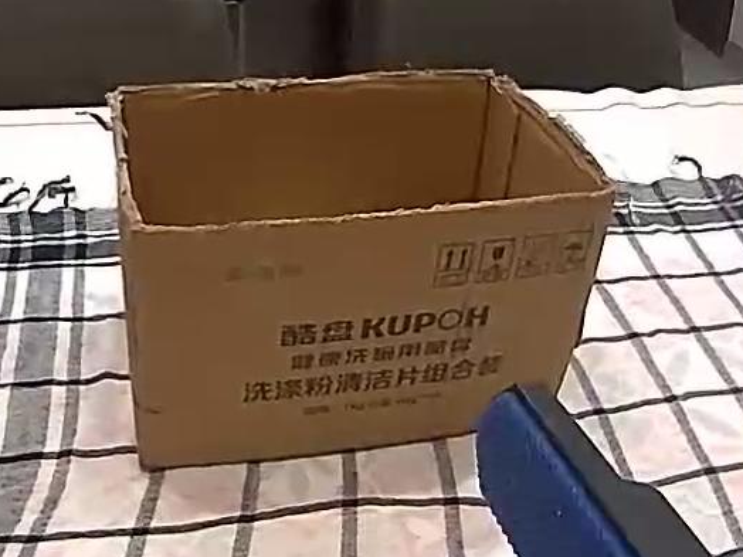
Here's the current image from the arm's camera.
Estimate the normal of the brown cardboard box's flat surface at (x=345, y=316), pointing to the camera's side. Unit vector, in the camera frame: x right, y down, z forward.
[0.27, 0.59, -0.76]
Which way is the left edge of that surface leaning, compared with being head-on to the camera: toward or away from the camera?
Toward the camera.
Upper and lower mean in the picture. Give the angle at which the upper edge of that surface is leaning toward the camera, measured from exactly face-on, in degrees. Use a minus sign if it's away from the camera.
40
